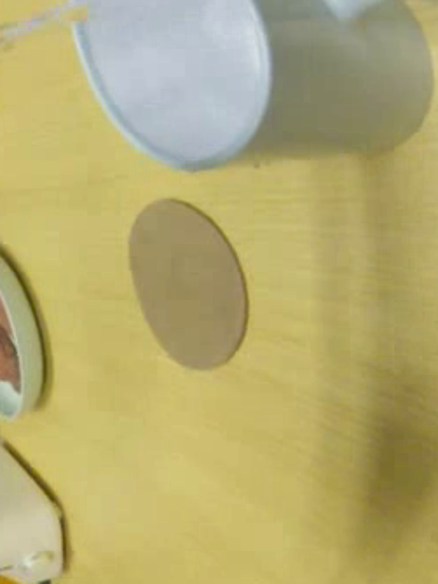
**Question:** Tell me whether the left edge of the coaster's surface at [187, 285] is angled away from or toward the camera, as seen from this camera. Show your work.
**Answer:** Normal (right, down, forward): [-0.76, 0.22, -0.62]
Result: Away from the camera.

